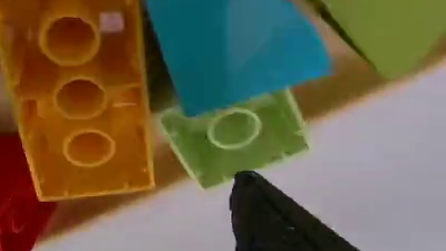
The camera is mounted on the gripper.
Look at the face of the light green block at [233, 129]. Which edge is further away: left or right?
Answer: right
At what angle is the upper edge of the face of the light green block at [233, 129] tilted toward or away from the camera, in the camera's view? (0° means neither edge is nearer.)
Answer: toward by 39°
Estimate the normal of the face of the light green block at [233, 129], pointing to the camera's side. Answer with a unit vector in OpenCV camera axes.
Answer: [0.27, 0.60, -0.75]
